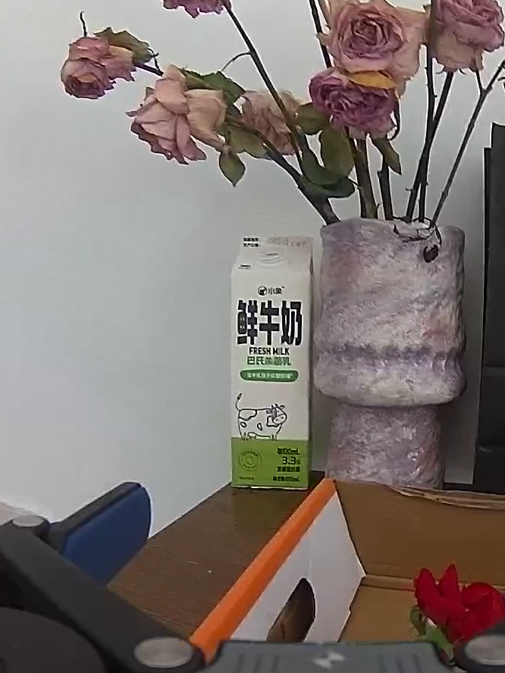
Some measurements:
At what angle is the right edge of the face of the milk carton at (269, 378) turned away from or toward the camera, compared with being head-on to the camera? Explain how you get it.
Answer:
Normal (right, down, forward): x=-0.17, y=0.07, z=-0.98
Result: 8° toward the camera
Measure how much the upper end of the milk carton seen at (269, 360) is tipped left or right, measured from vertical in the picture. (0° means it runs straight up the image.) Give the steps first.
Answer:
Ends: upper (272, 232); lower (269, 488)
Result: 1° right
